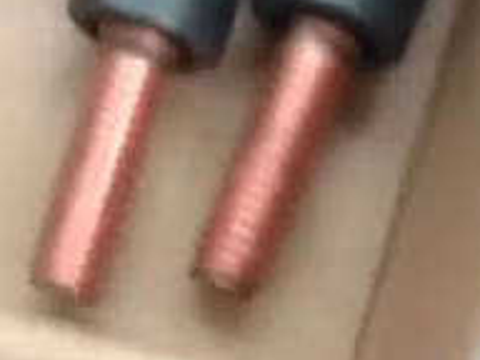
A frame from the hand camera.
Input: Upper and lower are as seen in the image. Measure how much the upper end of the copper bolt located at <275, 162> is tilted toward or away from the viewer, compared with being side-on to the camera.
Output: away by 10 deg
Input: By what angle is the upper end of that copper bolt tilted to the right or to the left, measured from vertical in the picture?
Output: right by 25 deg
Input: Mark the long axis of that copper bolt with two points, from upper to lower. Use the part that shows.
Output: <339, 26> and <215, 288>
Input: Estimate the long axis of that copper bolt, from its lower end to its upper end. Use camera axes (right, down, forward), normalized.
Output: x=0.42, y=-0.89, z=0.15
